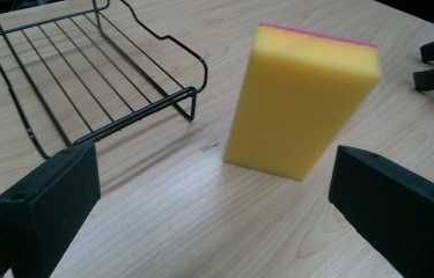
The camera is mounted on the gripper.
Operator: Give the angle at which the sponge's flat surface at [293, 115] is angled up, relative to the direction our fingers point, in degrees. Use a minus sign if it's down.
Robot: -32
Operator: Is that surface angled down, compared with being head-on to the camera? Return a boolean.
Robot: true
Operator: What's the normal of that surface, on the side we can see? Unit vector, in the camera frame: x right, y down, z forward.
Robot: (-0.19, 0.73, -0.65)
